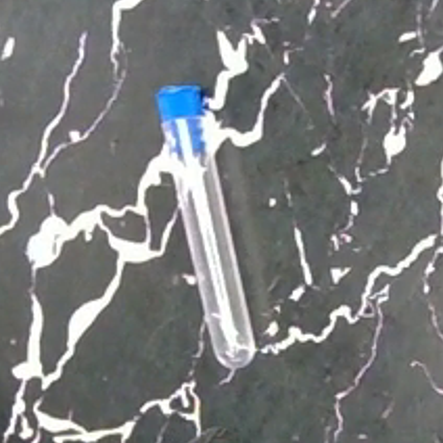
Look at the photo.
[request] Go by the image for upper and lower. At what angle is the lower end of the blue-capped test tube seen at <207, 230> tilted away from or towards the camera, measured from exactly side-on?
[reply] Towards by 1°.
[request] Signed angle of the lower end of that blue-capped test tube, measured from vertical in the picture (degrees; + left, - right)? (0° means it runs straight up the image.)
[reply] -12
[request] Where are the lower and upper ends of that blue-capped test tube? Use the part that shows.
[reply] <237, 368> and <176, 85>
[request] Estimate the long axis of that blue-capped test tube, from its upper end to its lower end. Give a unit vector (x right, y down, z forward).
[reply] x=0.19, y=0.98, z=-0.02
